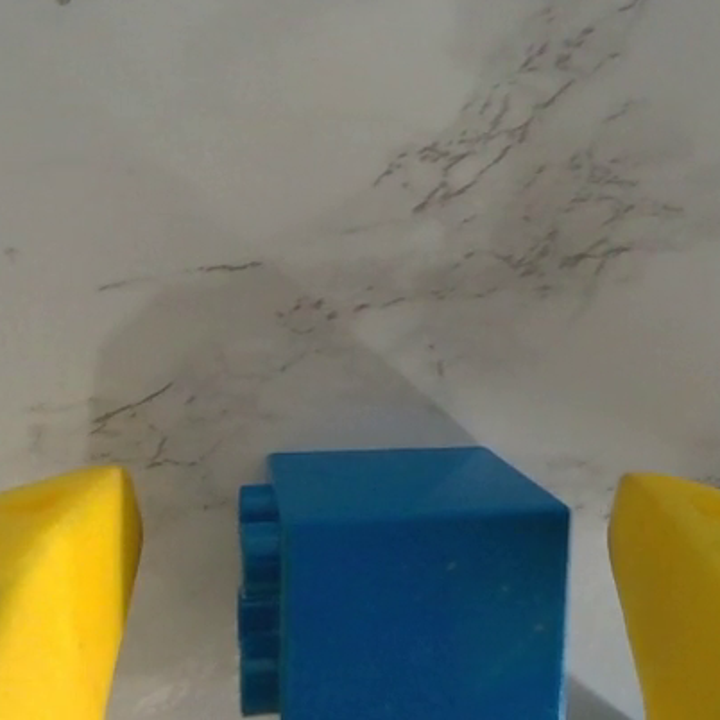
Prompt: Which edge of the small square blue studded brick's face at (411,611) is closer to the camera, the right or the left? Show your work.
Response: Normal (right, down, forward): x=0.14, y=0.12, z=-0.98
Result: Left.

